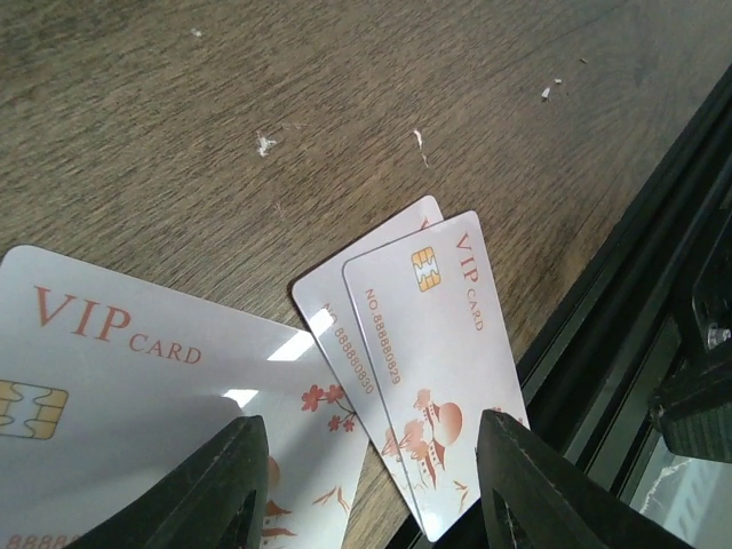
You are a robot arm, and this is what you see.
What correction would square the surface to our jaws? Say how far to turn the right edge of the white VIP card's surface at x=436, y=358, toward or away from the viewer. turn it toward the viewer by 36°
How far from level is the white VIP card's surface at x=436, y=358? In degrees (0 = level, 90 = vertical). 0°
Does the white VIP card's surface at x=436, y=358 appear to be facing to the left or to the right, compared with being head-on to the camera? to the right
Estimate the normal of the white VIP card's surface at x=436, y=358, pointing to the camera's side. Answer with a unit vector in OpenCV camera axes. x=0.58, y=-0.02, z=-0.82
